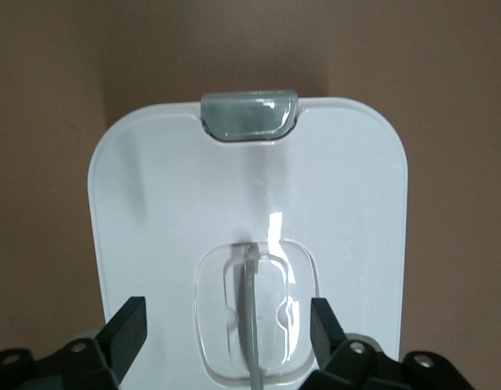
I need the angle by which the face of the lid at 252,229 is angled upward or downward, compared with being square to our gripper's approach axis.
down by 8°
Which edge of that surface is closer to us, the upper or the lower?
upper
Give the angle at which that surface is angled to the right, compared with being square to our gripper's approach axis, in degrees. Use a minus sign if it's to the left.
4
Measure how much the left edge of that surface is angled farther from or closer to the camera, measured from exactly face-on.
closer by 5°
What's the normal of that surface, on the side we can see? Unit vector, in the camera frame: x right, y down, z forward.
[0.07, 0.21, -0.97]
